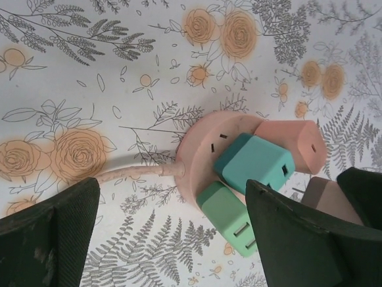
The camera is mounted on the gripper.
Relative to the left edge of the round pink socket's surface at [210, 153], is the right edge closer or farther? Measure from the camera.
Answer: Farther
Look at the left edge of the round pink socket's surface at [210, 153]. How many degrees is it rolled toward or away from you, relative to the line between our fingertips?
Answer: 26 degrees toward me
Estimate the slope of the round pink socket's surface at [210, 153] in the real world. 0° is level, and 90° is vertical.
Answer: 1 degree
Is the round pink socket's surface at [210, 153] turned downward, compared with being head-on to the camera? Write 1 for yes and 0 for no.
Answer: 1
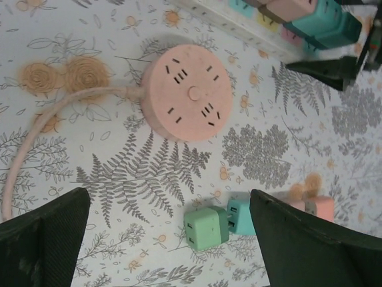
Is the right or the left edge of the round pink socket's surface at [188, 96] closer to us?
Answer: The left edge
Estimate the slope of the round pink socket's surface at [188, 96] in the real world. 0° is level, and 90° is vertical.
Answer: 0 degrees
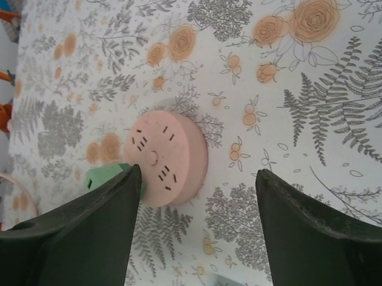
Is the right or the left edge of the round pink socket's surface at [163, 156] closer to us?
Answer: The right edge
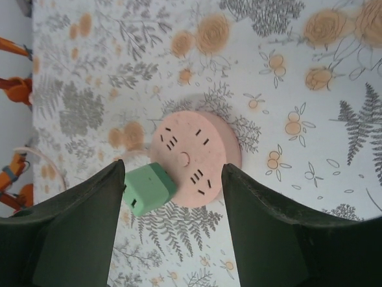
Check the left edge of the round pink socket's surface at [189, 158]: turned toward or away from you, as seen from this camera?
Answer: Away from me
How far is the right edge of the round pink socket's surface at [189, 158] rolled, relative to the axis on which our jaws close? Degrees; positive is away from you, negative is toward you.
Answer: -40
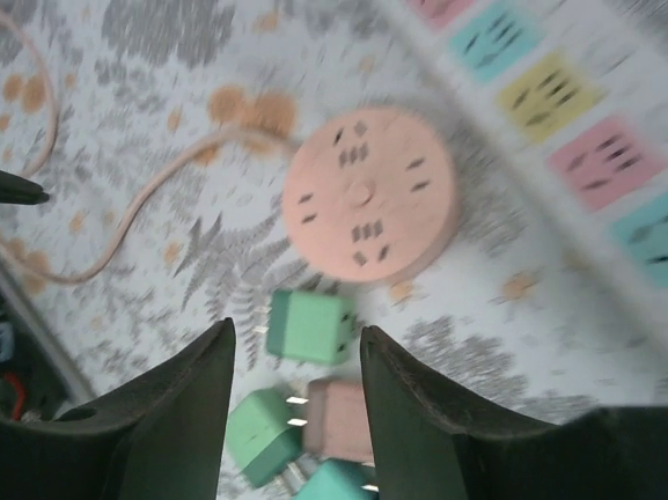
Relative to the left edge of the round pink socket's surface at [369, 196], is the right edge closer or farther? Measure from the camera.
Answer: Closer
